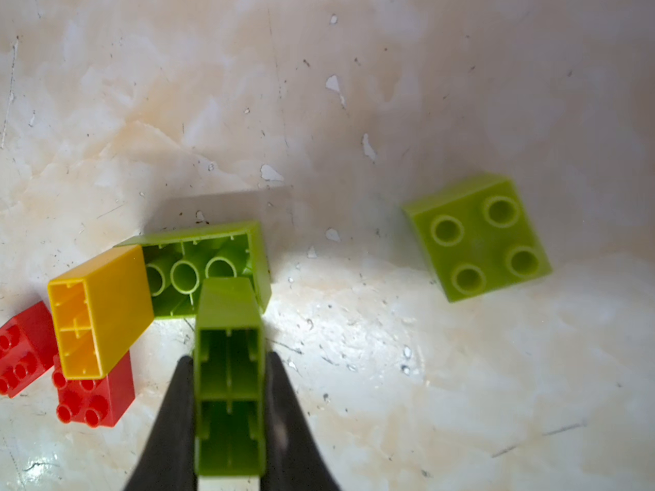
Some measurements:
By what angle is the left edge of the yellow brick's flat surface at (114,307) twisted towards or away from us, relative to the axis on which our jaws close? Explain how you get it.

Normal (right, down, forward): [0.99, -0.15, -0.01]
Line between the fingertips: [0.96, -0.02, 0.28]
Result: Towards by 72°

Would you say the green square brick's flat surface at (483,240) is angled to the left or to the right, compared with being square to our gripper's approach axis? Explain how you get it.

Normal (right, down, forward): [-0.05, 0.20, -0.98]
Fingers: [-0.23, -0.60, 0.77]
Result: Left

